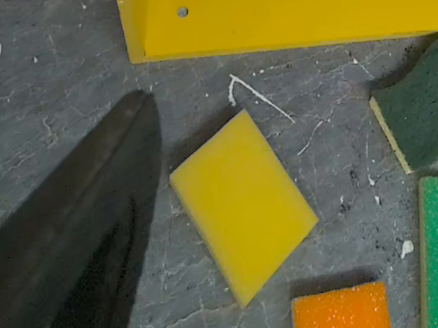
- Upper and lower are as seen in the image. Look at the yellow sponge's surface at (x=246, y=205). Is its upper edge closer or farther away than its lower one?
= Farther away.
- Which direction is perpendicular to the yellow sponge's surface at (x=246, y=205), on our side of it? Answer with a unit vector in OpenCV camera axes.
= x=0.03, y=-0.22, z=-0.98
